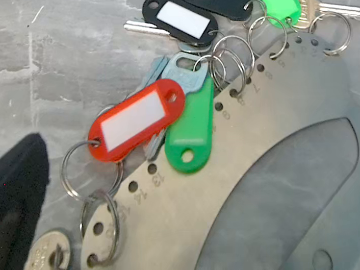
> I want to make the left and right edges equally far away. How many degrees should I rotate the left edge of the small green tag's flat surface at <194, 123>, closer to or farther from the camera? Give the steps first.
Normal (right, down, forward): x=-0.08, y=-0.39, z=-0.92
Result: Turn it 3° closer to the camera.
